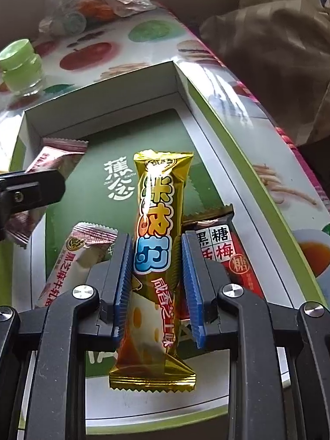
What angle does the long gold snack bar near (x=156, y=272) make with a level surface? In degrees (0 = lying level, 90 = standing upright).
2 degrees

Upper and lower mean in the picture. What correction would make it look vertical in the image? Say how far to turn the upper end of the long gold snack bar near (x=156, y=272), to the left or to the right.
turn it to the left by 4 degrees

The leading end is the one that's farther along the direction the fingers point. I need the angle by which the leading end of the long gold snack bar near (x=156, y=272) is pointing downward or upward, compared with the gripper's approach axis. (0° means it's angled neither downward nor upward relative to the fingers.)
upward by 39 degrees

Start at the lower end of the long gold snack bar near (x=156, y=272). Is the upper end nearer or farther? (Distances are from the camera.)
farther

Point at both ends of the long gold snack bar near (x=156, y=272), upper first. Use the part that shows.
(x=164, y=150) and (x=146, y=391)

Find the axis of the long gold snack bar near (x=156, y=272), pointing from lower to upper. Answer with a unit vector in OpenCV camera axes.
[0.05, -0.90, 0.44]

